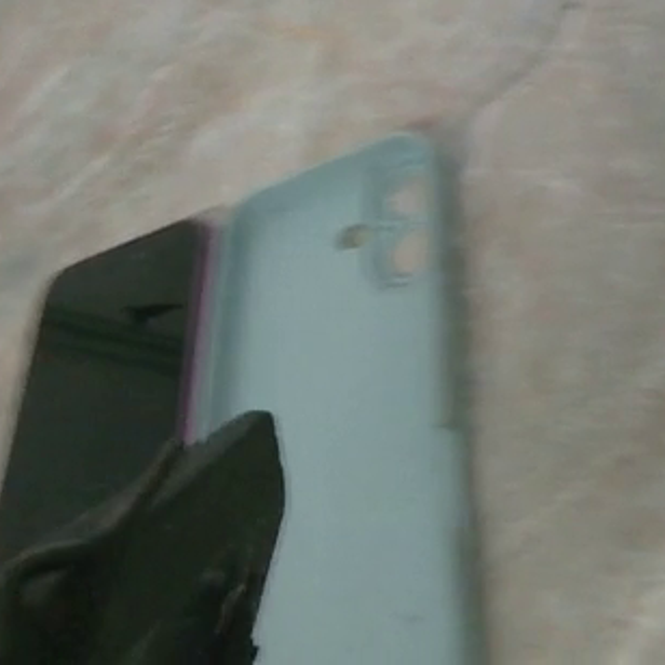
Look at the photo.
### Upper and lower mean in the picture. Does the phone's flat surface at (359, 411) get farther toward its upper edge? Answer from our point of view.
Yes.

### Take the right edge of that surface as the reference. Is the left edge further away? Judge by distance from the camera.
Yes.

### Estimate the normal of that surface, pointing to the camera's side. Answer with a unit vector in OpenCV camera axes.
x=-0.61, y=-0.31, z=-0.72

